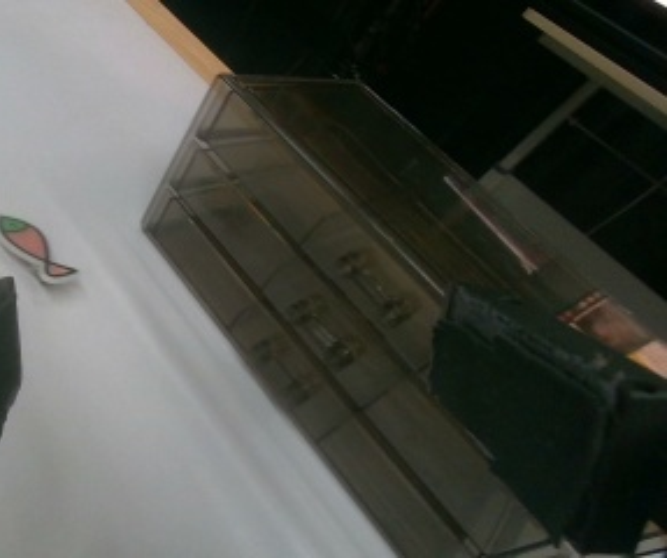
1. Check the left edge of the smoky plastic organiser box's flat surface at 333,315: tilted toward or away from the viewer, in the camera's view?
away from the viewer
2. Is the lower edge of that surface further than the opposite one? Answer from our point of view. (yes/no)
yes
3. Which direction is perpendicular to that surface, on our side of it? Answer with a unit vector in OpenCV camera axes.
(-0.47, 0.24, -0.85)
